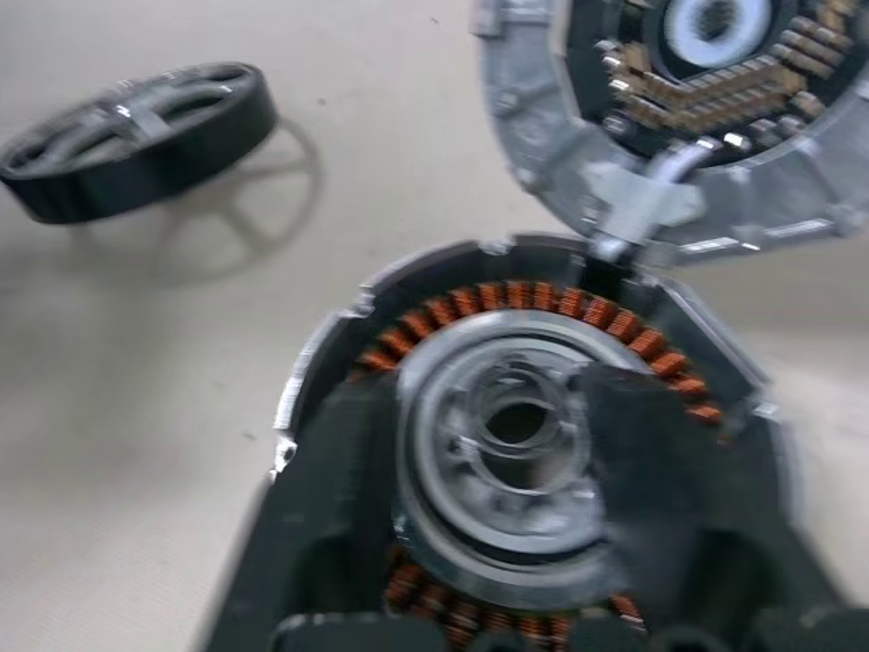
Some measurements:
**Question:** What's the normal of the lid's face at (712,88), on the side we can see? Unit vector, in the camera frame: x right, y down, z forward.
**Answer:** x=-0.48, y=0.15, z=-0.86

